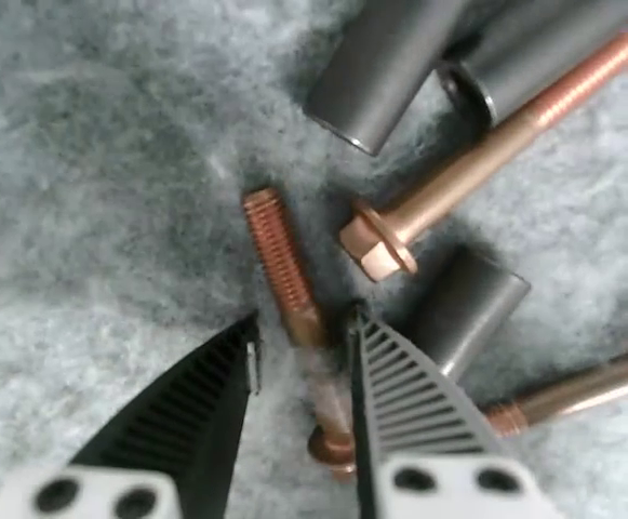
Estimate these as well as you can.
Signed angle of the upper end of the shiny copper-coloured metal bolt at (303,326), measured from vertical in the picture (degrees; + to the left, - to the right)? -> 18
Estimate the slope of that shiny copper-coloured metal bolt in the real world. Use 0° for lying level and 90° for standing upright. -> 2°
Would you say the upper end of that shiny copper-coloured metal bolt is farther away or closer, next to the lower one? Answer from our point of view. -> Closer
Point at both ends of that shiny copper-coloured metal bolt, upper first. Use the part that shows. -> (259,190) and (351,475)
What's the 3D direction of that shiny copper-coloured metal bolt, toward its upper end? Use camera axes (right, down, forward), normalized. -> x=-0.27, y=-0.89, z=-0.37
